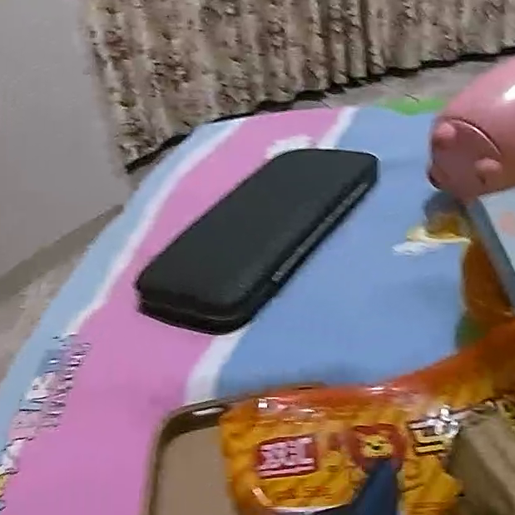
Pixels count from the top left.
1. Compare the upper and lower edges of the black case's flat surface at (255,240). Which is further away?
the upper edge
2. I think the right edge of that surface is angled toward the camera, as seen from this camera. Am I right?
yes
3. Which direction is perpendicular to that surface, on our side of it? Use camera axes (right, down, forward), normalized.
x=-0.25, y=-0.81, z=-0.53
